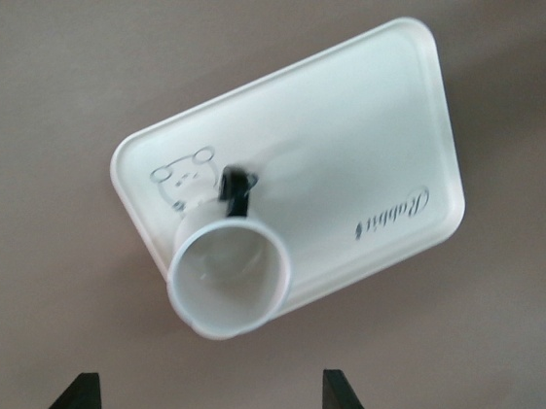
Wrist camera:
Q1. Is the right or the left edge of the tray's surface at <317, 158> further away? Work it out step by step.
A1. Normal (right, down, forward): (0.24, 0.24, -0.94)
Result: Right

